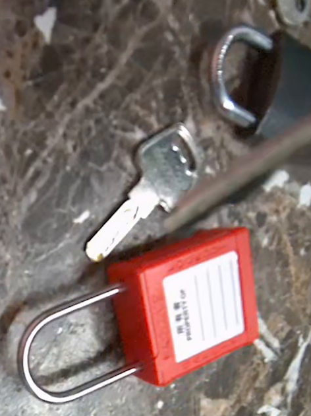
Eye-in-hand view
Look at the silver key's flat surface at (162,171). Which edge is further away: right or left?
Right.
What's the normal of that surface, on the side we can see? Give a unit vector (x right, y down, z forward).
[0.60, -0.07, -0.80]
